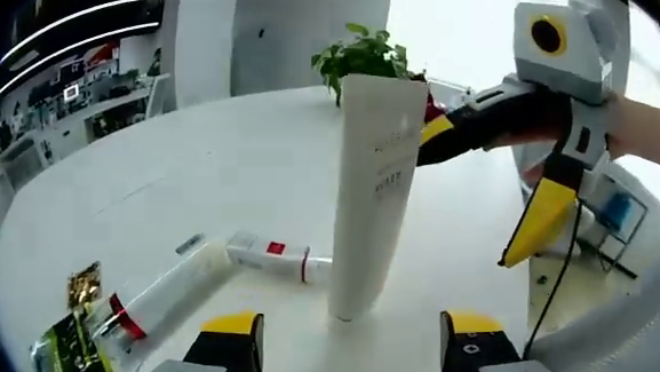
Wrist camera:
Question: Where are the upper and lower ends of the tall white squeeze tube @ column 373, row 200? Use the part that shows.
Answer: column 392, row 77 and column 350, row 321

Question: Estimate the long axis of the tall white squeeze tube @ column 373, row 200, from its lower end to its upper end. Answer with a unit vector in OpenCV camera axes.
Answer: x=0.06, y=-0.89, z=-0.46

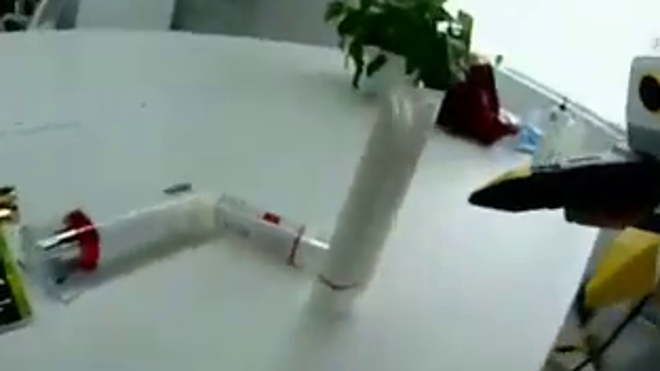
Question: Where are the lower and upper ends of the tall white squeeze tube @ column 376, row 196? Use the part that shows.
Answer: column 331, row 307 and column 416, row 84

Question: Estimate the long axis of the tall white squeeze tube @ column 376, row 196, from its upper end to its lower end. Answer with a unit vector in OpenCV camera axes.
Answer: x=-0.29, y=0.87, z=0.39

